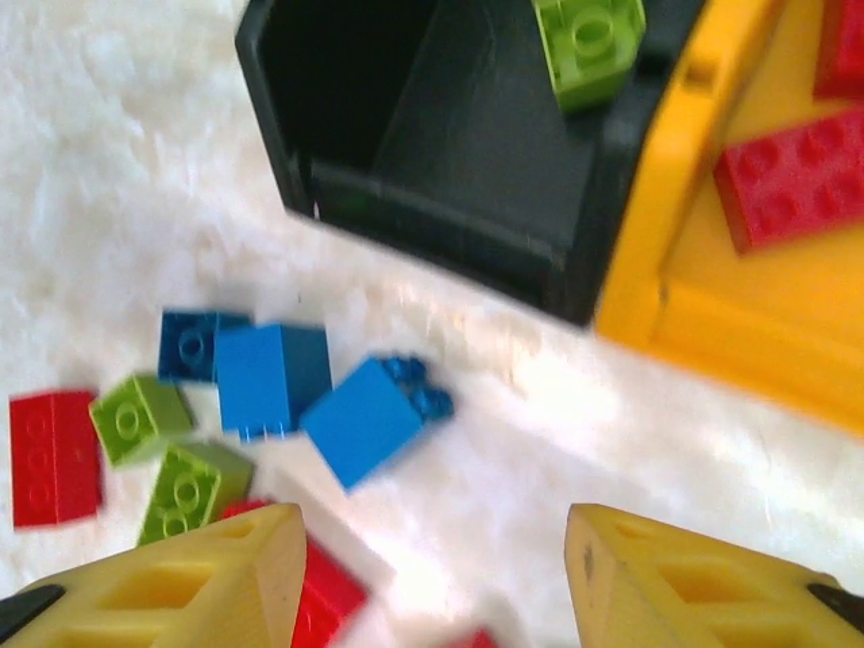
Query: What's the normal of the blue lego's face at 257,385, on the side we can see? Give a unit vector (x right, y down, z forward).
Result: x=-0.36, y=-0.09, z=-0.93
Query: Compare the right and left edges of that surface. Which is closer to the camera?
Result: Right
